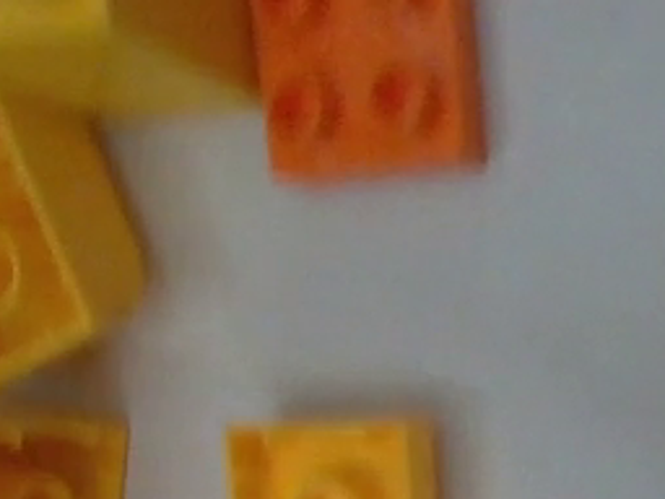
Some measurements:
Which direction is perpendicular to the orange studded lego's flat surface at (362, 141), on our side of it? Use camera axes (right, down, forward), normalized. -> x=-0.44, y=-0.10, z=-0.89
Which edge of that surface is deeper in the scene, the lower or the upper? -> Upper
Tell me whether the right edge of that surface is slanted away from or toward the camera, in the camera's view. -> Toward
